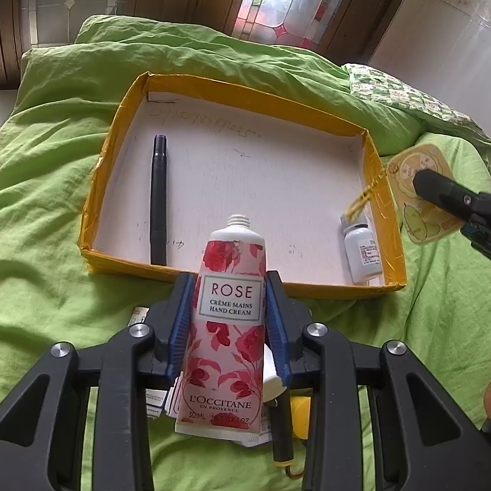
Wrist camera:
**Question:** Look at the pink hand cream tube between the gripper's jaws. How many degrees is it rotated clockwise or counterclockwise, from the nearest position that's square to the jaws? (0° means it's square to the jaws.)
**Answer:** CW by 6°

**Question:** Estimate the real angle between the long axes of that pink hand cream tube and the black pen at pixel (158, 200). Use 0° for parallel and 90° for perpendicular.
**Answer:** 10°

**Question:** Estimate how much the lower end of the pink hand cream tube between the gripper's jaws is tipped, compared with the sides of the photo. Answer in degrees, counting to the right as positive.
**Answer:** -5

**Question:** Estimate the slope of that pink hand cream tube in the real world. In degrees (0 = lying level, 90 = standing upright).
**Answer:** 6°

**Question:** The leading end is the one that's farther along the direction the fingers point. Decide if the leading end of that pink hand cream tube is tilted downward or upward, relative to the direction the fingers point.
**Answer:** up

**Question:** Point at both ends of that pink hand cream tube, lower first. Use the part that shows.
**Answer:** (218, 437) and (238, 216)

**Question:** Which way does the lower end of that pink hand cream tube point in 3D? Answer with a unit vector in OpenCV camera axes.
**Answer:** [-0.06, 0.95, -0.31]

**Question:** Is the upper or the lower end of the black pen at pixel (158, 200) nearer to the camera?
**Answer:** lower

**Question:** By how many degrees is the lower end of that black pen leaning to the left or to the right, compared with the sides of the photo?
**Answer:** left by 1°

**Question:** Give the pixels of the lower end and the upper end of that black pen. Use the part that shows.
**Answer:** (158, 266) and (161, 135)

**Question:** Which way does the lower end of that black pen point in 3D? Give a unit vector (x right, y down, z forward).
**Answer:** [0.12, 0.95, -0.29]

